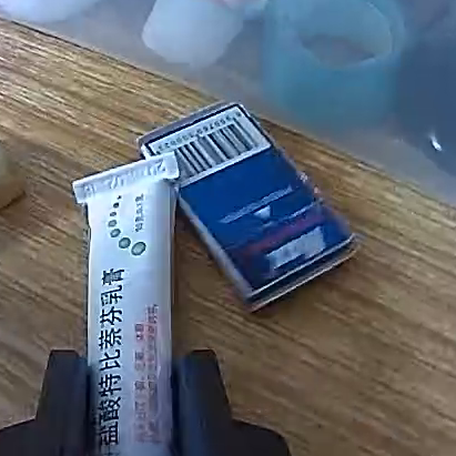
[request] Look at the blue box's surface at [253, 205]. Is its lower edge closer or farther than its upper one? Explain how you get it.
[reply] Normal (right, down, forward): x=0.04, y=-0.56, z=-0.82
Result: Closer
